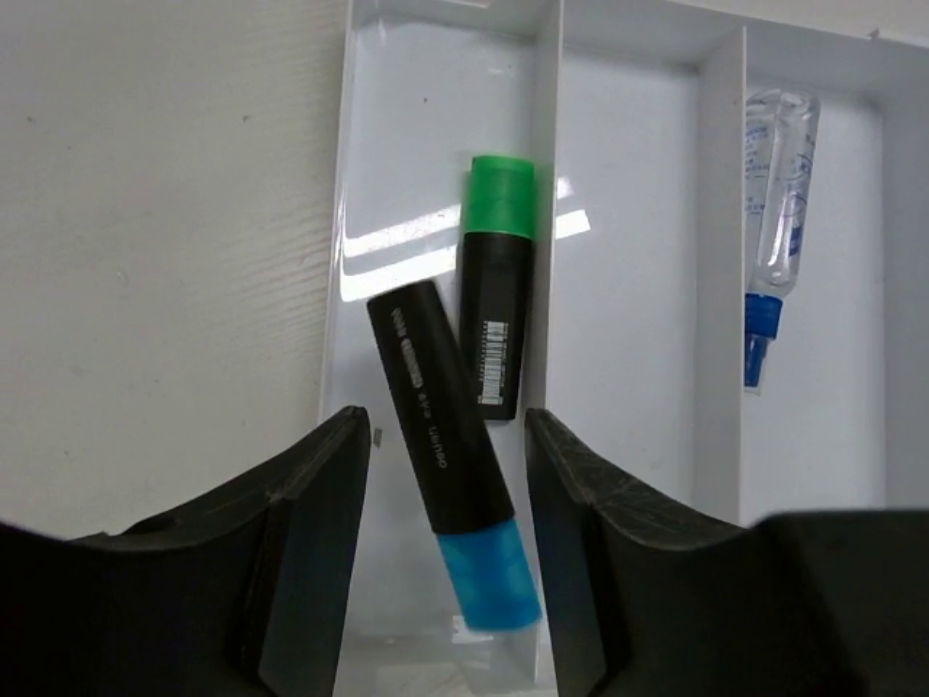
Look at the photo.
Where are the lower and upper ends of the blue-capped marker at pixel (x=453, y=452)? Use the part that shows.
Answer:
(x=508, y=633) and (x=403, y=286)
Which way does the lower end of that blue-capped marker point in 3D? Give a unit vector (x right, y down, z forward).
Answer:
x=0.28, y=0.96, z=0.04
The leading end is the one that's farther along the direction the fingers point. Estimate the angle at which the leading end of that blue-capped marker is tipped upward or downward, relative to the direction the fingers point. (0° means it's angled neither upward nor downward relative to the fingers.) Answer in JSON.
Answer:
{"direction": "up", "degrees": 42}
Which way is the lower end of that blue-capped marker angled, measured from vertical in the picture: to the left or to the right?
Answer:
right
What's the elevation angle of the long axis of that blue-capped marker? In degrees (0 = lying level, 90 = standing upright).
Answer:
4°
